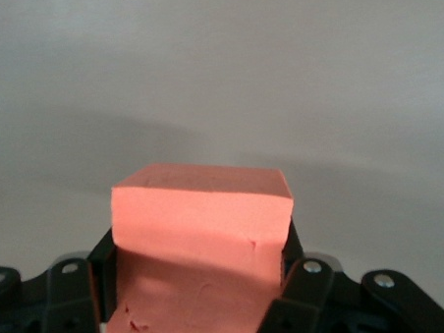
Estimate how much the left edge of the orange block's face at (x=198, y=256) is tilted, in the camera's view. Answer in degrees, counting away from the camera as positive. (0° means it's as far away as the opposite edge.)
6
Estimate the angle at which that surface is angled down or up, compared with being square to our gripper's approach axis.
Down by 1°.
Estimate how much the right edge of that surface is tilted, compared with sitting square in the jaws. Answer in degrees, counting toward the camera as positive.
1
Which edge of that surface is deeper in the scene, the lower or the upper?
The lower edge.
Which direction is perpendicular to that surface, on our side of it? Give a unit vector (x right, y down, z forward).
[-0.03, 0.28, -0.96]
